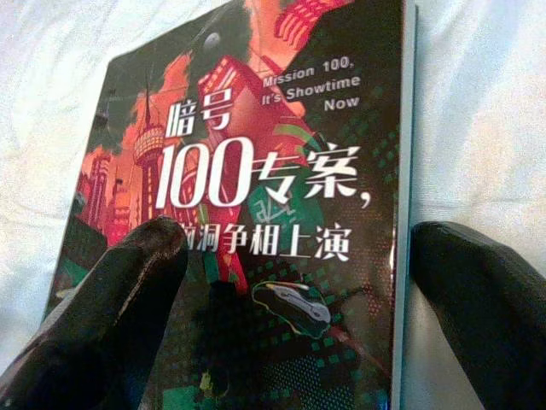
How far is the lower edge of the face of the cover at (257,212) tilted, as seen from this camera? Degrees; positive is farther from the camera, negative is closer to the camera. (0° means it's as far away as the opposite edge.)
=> -15
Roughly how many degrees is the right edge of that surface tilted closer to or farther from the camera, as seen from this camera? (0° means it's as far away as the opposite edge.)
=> 35 degrees closer
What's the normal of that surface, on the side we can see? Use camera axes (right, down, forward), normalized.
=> [-0.53, -0.23, -0.82]
